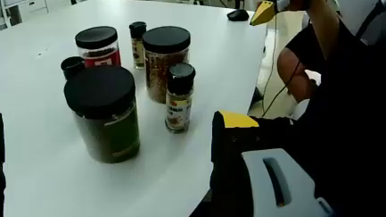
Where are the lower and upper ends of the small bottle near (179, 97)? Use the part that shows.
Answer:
(177, 132) and (179, 63)
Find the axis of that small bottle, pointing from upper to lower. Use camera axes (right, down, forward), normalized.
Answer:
(-0.04, 0.75, 0.67)
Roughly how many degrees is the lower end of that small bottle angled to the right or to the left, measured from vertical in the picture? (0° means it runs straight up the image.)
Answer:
to the left by 2°
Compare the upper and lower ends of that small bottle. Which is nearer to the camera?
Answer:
the upper end
